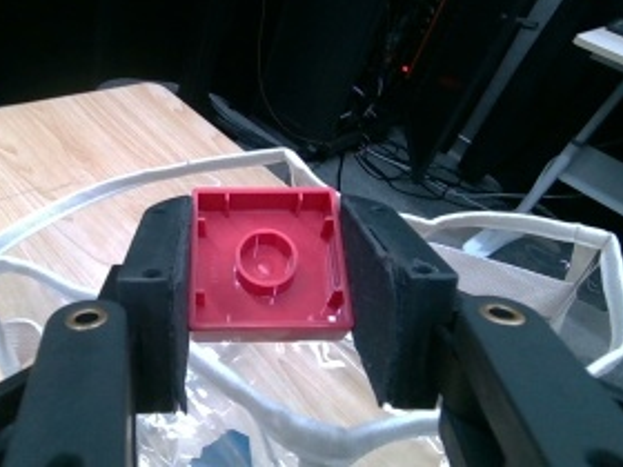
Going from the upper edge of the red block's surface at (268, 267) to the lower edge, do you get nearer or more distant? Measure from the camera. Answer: nearer
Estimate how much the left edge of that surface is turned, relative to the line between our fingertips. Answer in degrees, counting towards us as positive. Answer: 1
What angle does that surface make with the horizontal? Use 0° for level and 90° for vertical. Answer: 24 deg
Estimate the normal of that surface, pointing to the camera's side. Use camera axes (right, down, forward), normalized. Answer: x=0.18, y=-0.44, z=-0.88
